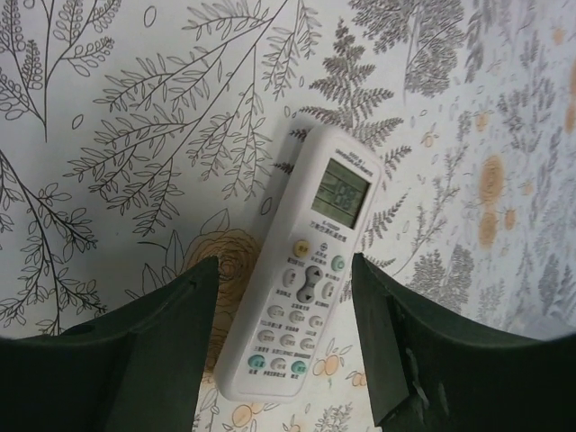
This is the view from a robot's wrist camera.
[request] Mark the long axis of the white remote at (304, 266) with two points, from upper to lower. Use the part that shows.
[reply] (351, 133) and (252, 409)
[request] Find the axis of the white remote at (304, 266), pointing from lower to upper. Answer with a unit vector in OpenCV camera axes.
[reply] x=0.34, y=-0.94, z=0.08
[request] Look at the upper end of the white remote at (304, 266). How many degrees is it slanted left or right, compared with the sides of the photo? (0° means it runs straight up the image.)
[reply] Right by 20 deg
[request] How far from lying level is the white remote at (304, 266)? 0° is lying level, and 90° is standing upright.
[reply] 1 deg
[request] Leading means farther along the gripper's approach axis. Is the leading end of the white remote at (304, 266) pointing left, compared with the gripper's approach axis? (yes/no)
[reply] No
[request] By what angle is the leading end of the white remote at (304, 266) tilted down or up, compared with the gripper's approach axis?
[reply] Up by 36 deg
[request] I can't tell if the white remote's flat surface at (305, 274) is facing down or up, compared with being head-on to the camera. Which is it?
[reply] Down
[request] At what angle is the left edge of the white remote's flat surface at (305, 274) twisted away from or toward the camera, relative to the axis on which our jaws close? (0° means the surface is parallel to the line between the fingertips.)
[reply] Toward by 33 deg
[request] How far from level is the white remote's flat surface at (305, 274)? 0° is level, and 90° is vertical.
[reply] 1 deg
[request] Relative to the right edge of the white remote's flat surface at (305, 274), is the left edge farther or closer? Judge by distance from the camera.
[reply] Closer
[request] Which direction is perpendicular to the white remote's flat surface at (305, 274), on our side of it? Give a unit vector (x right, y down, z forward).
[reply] x=0.55, y=0.14, z=-0.83
